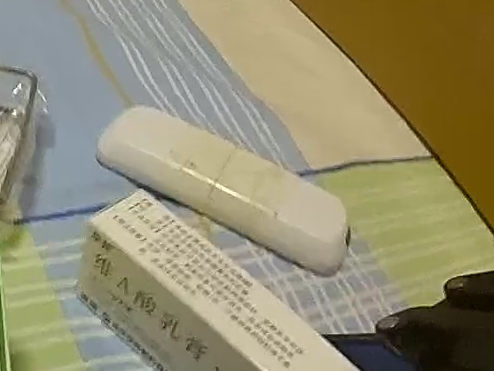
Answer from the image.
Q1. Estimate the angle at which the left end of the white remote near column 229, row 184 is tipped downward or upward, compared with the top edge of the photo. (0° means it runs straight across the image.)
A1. 27° up

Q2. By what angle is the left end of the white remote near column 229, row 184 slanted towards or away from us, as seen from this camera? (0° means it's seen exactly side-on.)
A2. 5° away

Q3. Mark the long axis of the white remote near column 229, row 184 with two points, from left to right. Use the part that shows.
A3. column 106, row 125 and column 348, row 249

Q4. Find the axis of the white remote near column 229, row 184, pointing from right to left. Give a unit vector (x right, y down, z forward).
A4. x=-0.90, y=-0.44, z=0.06

